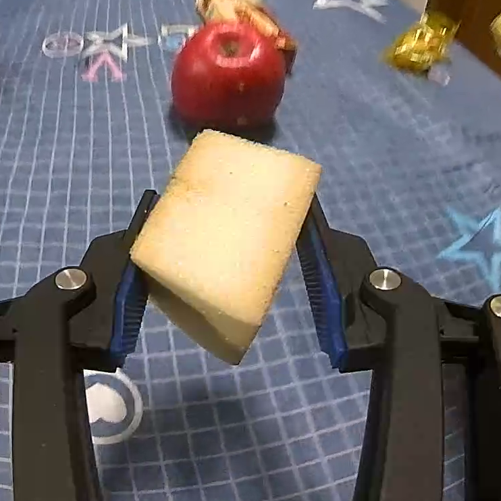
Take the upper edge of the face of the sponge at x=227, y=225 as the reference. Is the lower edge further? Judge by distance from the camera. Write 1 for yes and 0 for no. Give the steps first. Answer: Normal (right, down, forward): [0.07, -0.36, -0.93]
Result: 0
